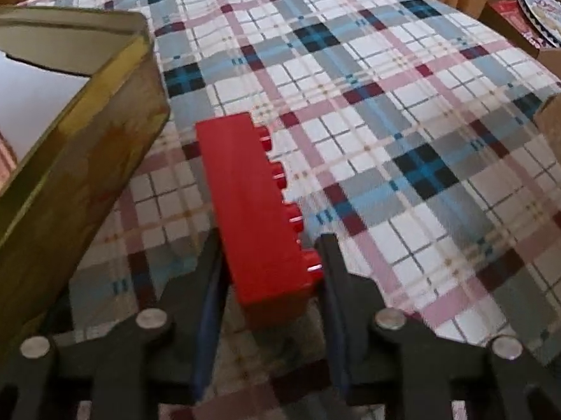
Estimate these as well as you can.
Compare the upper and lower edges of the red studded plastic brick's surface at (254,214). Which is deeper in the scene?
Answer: upper
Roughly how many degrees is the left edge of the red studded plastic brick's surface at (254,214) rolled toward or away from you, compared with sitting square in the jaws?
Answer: 3° away
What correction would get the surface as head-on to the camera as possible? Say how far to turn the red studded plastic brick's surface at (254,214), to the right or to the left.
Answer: turn it 4° right
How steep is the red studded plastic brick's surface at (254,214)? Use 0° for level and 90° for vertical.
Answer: 3°
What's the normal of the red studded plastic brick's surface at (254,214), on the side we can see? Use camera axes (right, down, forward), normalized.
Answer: (-0.01, -0.49, -0.87)
